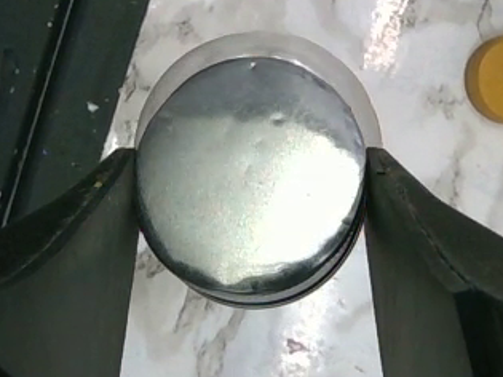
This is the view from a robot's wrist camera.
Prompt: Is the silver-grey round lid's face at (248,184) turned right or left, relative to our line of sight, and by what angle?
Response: Left by 6°

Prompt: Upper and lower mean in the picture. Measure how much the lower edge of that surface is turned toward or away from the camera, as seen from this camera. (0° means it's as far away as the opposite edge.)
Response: Toward the camera by 7°

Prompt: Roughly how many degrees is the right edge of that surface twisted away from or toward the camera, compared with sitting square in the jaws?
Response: Toward the camera by 3°

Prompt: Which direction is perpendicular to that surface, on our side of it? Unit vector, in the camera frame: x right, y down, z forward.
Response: x=-0.10, y=-0.11, z=-0.99

